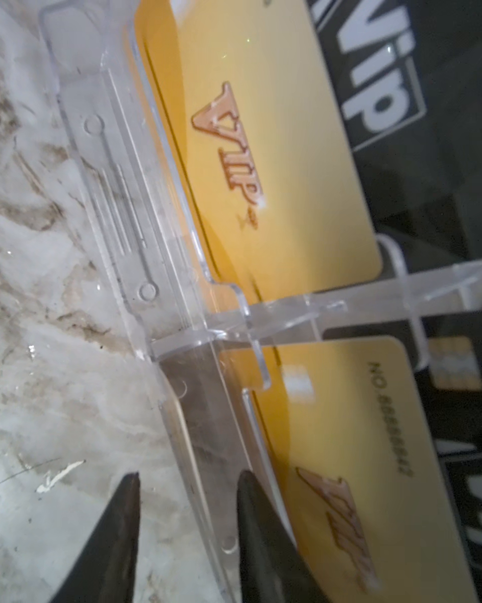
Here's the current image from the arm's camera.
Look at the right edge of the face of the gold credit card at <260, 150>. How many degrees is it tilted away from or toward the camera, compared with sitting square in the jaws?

47° toward.

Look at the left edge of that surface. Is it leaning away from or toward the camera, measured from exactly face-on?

Away.

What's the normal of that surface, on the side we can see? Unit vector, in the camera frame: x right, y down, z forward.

[-0.65, 0.38, -0.66]

